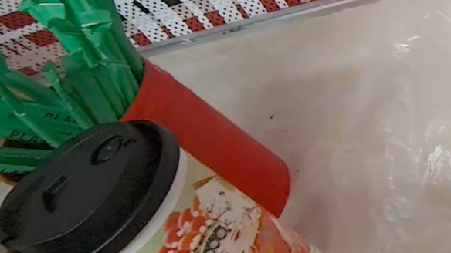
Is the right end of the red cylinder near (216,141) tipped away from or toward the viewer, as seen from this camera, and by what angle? 33° away.
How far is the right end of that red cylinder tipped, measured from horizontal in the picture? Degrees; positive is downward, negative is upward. 37
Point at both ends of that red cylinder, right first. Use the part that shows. (292,199) and (129,75)
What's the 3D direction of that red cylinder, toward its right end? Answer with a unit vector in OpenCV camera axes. [0.63, 0.58, 0.52]
